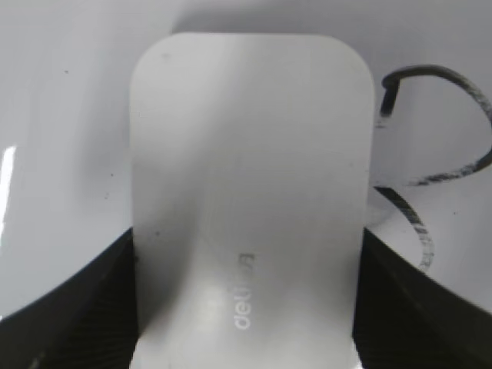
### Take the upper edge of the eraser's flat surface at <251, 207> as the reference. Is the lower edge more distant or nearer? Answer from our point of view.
More distant.

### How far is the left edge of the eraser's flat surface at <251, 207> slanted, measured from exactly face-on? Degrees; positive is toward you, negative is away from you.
-2

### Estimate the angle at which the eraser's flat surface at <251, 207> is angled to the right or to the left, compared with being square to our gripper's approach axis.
To the left by 4 degrees.

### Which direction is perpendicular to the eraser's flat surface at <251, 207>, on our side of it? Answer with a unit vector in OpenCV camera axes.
[-0.05, 0.18, -0.98]

